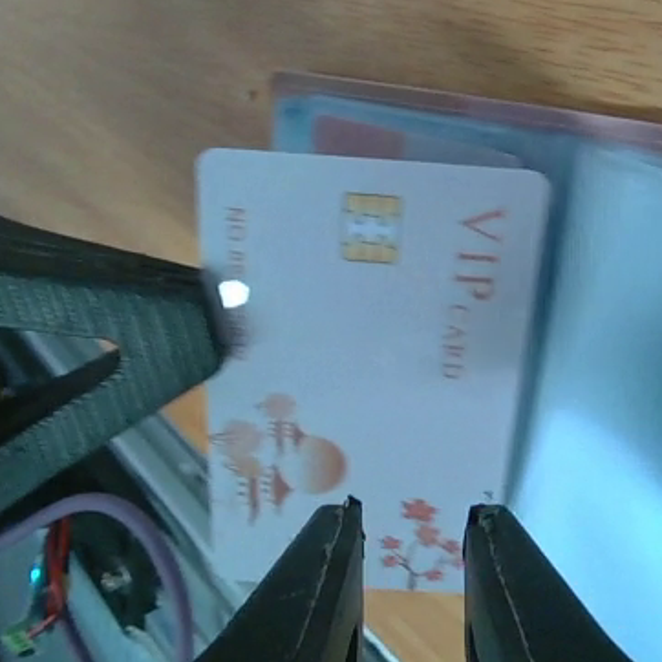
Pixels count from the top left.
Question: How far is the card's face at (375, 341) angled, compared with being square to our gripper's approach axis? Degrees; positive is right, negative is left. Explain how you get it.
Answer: Normal (right, down, forward): x=-0.08, y=0.43, z=-0.90
Fingers: x=0.10, y=-0.49, z=0.87
Result: 1

